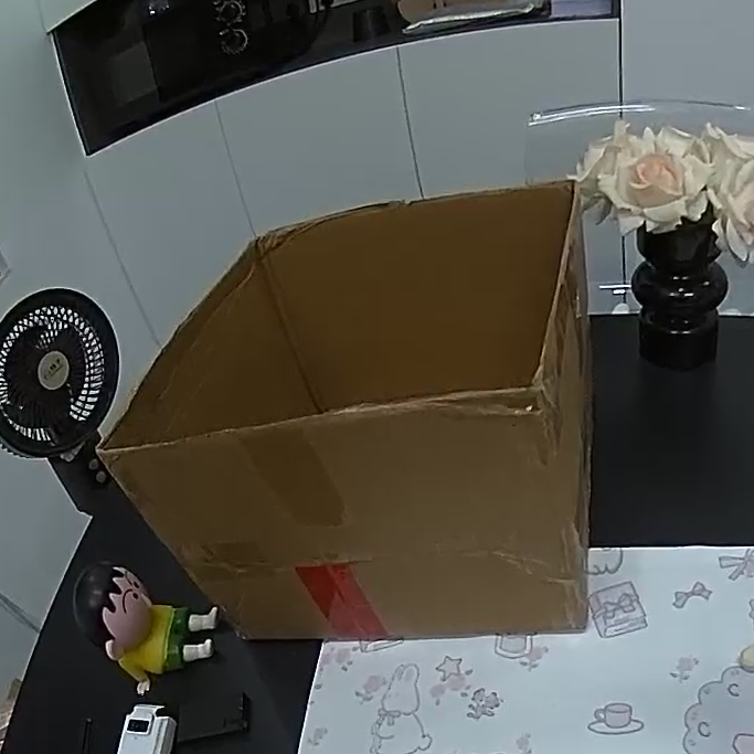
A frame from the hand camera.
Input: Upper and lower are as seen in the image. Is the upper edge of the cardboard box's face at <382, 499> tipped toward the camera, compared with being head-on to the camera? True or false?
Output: true
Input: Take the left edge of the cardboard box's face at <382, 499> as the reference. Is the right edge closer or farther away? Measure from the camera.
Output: closer
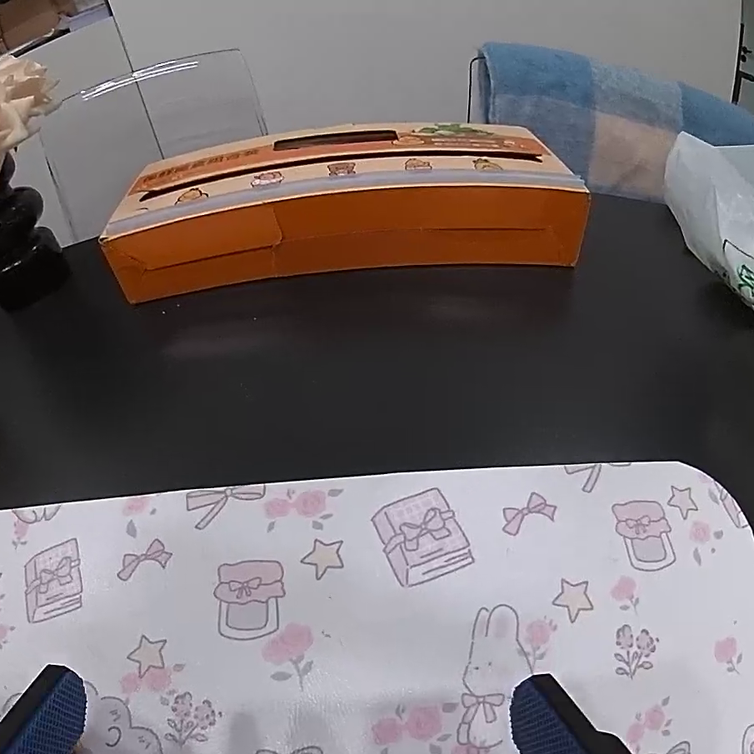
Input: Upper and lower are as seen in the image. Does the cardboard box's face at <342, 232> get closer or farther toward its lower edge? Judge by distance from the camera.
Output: farther
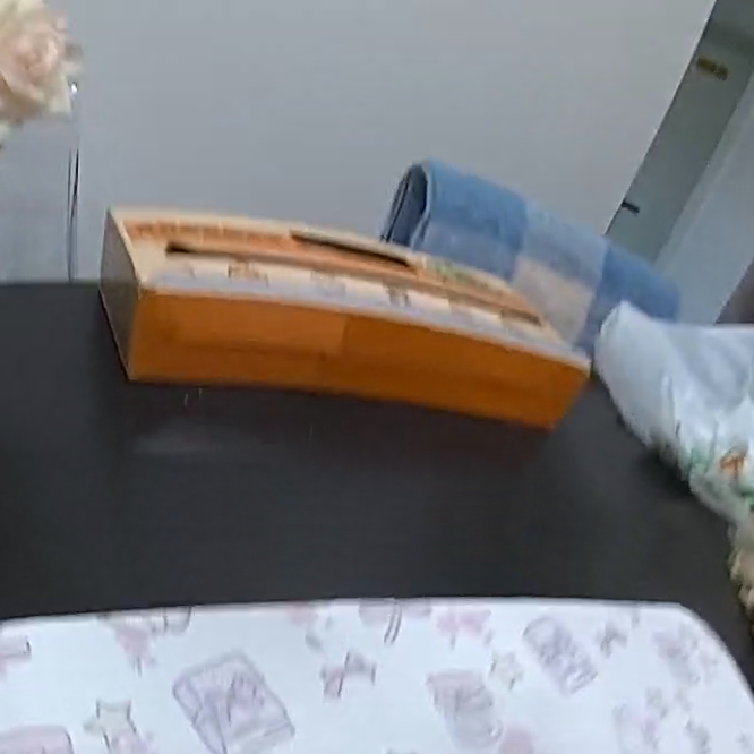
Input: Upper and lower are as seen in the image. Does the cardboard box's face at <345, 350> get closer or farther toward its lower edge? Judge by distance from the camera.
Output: farther
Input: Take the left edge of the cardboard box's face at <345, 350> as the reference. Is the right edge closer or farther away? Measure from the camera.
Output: farther away
